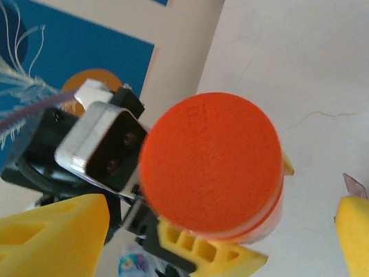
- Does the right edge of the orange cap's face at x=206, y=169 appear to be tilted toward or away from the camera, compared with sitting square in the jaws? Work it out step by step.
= Normal (right, down, forward): (-0.30, -0.33, -0.89)
Line between the fingertips: (0.99, 0.01, -0.13)
Result: toward
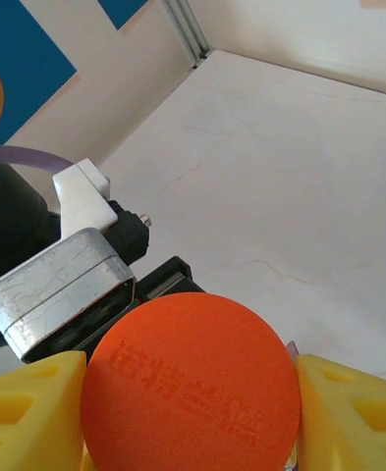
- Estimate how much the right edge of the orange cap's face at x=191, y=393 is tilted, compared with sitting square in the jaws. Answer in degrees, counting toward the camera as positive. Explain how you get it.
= Normal (right, down, forward): (0.03, -0.45, -0.89)
Line between the fingertips: (1.00, 0.01, 0.01)
Result: -1
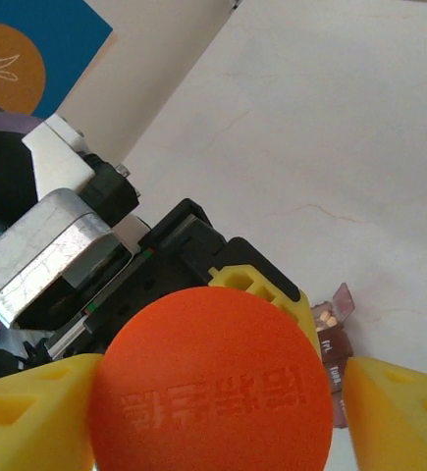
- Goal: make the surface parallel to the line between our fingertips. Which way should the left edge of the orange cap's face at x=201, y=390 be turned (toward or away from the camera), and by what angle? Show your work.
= Normal (right, down, forward): (-0.05, -0.34, -0.94)
Line between the fingertips: (1.00, 0.01, -0.03)
Result: turn it toward the camera by 2 degrees
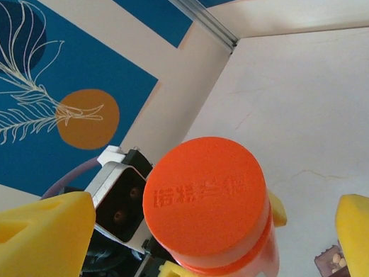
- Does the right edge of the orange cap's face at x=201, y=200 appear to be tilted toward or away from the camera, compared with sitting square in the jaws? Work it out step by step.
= Normal (right, down, forward): (-0.22, -0.63, -0.74)
Line between the fingertips: (0.99, 0.01, -0.10)
Result: toward
